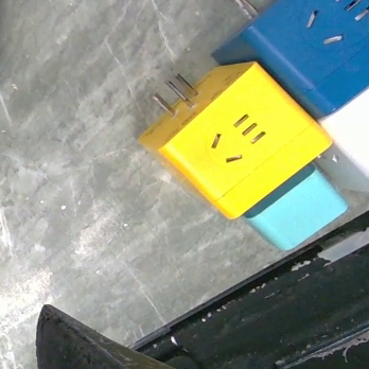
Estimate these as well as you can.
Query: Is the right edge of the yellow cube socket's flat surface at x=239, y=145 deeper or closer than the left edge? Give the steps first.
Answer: Normal (right, down, forward): x=0.31, y=0.16, z=-0.94
Result: Deeper
